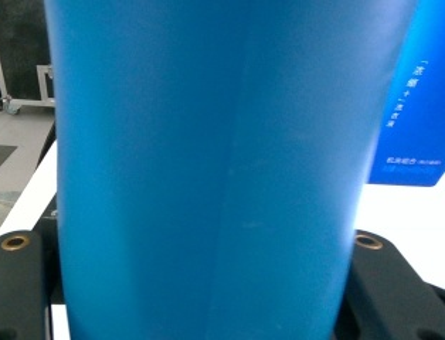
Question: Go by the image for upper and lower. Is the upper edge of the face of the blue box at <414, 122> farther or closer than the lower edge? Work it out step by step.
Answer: Normal (right, down, forward): x=0.16, y=0.54, z=-0.82
Result: closer

